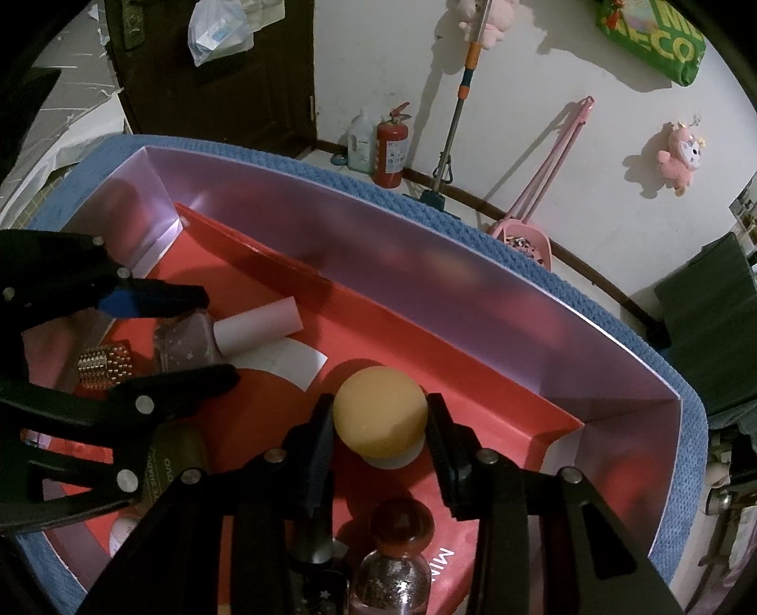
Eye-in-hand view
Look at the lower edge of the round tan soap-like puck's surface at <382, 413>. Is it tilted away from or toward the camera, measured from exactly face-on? toward
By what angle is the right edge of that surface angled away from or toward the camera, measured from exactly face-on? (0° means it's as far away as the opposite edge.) 3 degrees toward
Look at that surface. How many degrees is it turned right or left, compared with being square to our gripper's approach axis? 5 degrees left
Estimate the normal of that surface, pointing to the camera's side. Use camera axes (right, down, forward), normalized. [-0.06, -0.57, -0.82]
